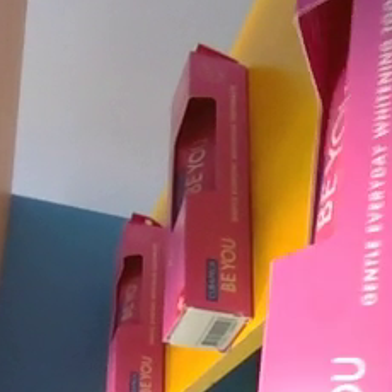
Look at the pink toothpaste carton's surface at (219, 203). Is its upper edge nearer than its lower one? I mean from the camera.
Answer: No.
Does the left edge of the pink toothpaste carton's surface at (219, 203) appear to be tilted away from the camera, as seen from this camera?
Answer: No.
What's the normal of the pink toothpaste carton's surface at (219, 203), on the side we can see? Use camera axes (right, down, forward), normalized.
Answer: [0.22, -0.63, -0.75]
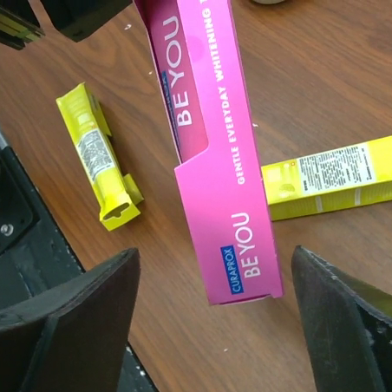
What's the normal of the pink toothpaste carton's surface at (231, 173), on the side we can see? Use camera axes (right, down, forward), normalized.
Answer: [-0.08, 0.24, -0.97]
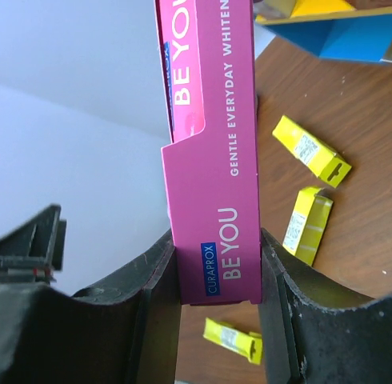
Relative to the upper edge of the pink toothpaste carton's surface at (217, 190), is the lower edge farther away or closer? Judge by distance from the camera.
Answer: Farther away.
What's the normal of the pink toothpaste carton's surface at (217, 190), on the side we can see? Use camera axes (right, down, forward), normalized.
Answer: [-0.06, 0.24, -0.97]
